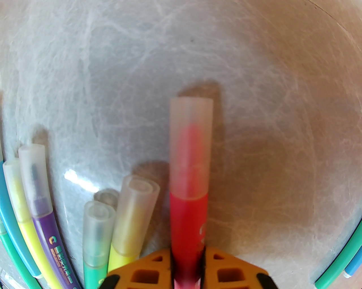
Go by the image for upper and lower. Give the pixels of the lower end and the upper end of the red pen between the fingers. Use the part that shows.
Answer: (186, 288) and (191, 97)
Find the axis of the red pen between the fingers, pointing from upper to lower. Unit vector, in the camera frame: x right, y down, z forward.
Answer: (-0.01, 0.99, 0.15)
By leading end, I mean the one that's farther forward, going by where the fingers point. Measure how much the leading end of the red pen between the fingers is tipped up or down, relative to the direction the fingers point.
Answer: 75° up
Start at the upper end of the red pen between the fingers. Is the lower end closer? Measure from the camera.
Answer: no
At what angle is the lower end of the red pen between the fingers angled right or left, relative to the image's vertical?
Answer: 2° left
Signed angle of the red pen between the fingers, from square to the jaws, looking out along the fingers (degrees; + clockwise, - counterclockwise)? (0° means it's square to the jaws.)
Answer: 1
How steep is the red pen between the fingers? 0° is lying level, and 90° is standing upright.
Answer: 2°
